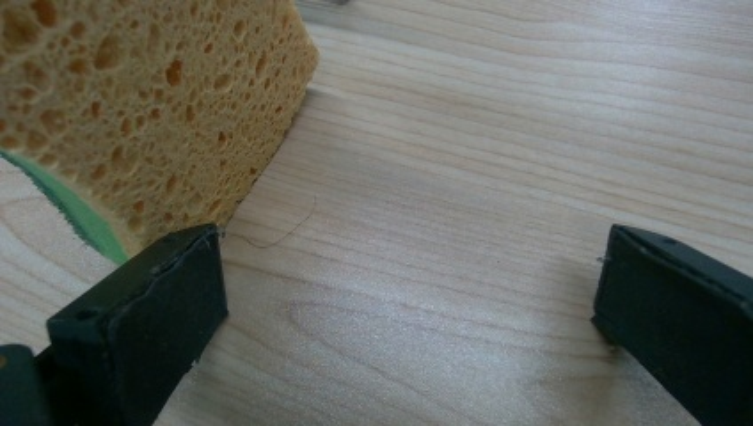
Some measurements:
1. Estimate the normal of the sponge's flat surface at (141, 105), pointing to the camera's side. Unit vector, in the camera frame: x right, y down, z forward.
(0.90, 0.36, -0.23)
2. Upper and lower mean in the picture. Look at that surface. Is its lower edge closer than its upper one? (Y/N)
N
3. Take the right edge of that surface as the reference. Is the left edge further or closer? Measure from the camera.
closer
